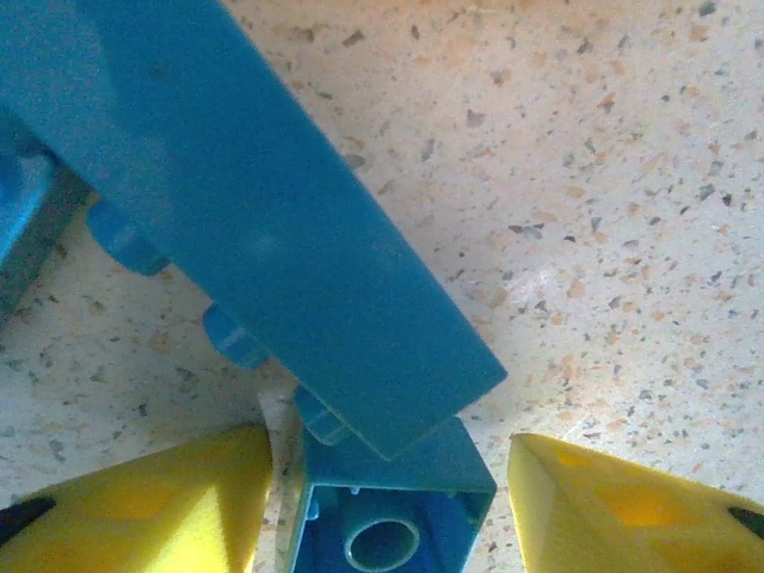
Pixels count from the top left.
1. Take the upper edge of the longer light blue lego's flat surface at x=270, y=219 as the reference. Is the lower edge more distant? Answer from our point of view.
Yep.
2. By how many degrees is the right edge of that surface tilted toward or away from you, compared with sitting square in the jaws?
Away by 10°.
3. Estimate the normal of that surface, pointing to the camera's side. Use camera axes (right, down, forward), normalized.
(0.15, 0.39, -0.91)
